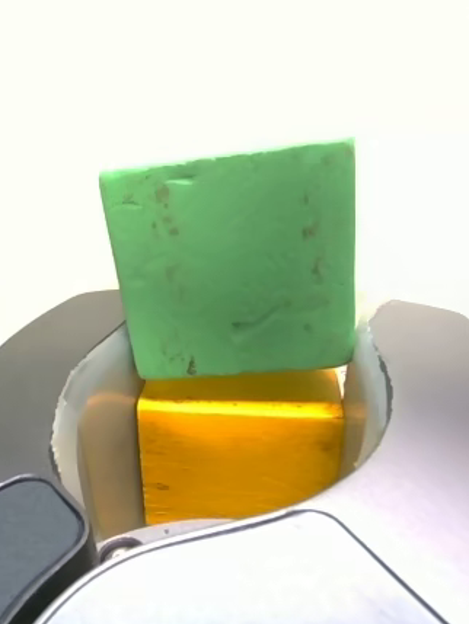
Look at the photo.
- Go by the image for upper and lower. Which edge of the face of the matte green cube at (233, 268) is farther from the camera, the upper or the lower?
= lower
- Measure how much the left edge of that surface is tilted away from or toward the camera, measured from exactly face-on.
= away by 1°
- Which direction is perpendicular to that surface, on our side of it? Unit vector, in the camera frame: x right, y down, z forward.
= x=-0.02, y=0.40, z=-0.92
